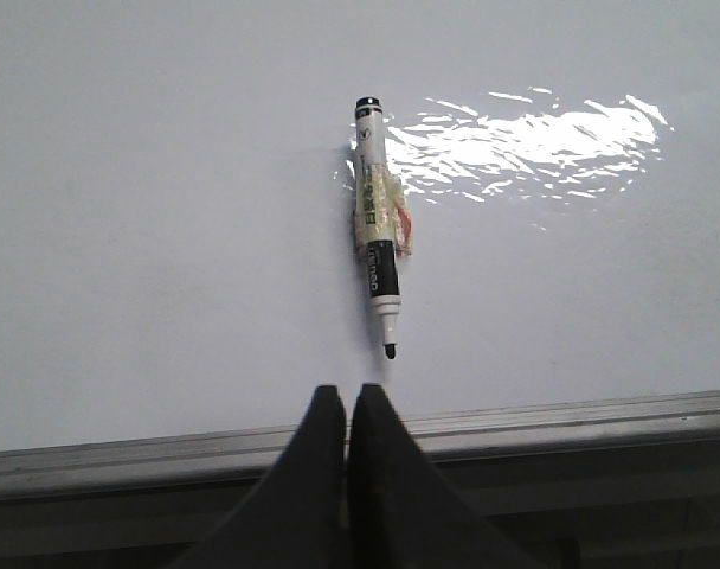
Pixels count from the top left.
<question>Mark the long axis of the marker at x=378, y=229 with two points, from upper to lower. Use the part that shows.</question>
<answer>x=364, y=97 and x=391, y=358</answer>
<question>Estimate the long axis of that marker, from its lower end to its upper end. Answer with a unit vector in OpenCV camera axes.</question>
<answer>[-0.09, -0.97, 0.22]</answer>
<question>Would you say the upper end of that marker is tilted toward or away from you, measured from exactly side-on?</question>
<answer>away from me</answer>
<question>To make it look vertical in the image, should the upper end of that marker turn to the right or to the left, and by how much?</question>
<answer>turn it to the right by 6°</answer>
